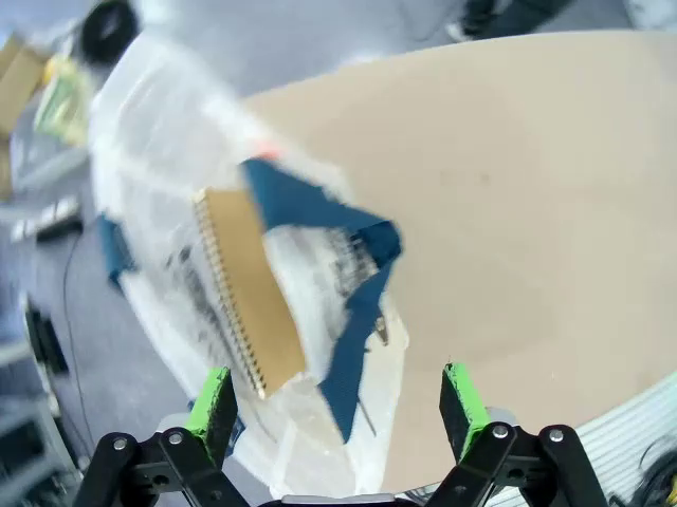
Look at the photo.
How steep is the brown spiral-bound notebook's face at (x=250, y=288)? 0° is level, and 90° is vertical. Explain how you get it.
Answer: Normal (right, down, forward): x=0.85, y=-0.25, z=-0.47
Up: x=-0.09, y=0.06, z=-0.99
Result: 68 degrees
